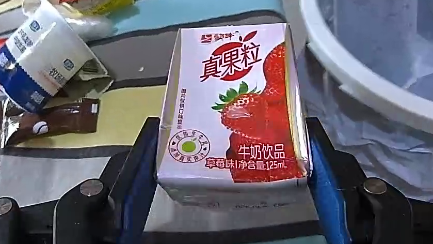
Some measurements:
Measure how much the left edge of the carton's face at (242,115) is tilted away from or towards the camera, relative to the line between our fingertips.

away by 7°

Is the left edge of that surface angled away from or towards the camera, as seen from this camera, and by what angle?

away by 5°

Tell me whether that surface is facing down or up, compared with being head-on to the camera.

up

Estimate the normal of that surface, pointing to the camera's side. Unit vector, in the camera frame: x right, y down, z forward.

[-0.15, -0.45, -0.88]

